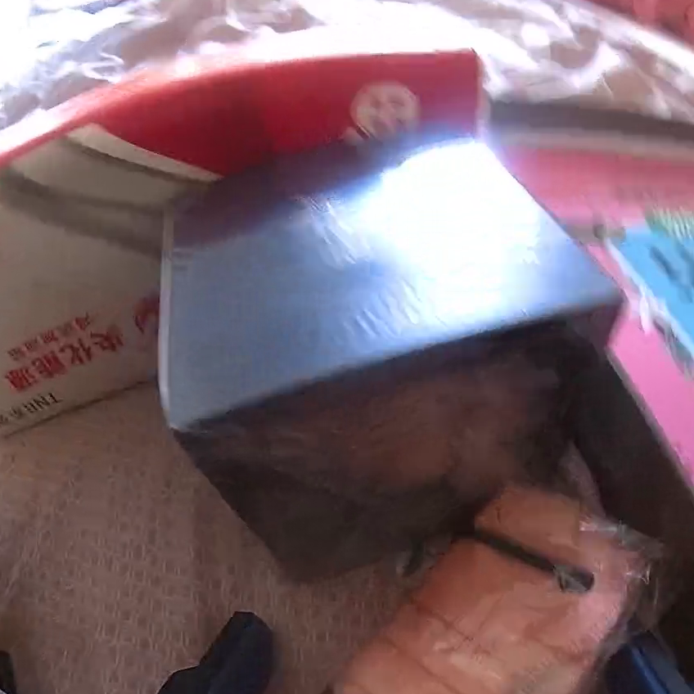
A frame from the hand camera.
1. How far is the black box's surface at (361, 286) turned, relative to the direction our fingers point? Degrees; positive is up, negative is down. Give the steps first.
Normal (right, down, forward): x=-0.14, y=-0.68, z=-0.72
Fingers: x=0.18, y=0.01, z=0.98
Result: 42
